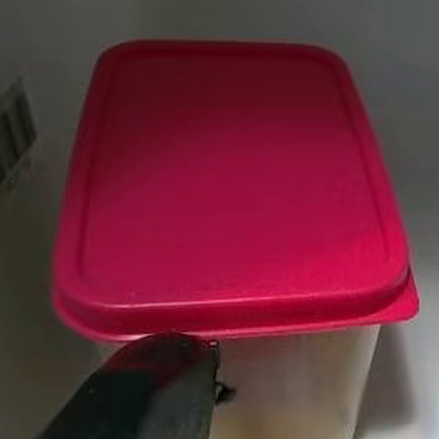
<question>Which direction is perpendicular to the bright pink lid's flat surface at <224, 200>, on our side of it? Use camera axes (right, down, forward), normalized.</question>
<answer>x=-0.03, y=-0.73, z=-0.68</answer>
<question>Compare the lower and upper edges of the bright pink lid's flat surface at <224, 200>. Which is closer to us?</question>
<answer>Lower</answer>
